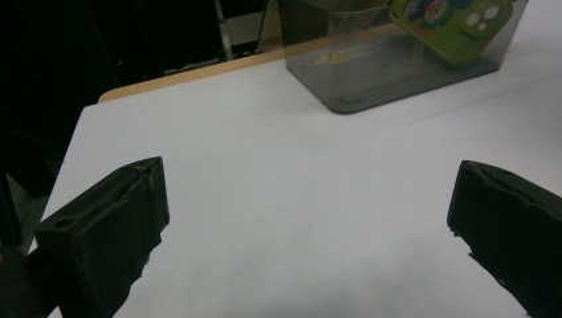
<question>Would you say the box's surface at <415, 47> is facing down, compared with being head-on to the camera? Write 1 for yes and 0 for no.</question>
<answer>1</answer>
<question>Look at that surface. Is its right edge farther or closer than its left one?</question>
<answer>Farther.</answer>
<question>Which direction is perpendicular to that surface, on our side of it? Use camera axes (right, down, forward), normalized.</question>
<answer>[0.33, 0.57, -0.75]</answer>
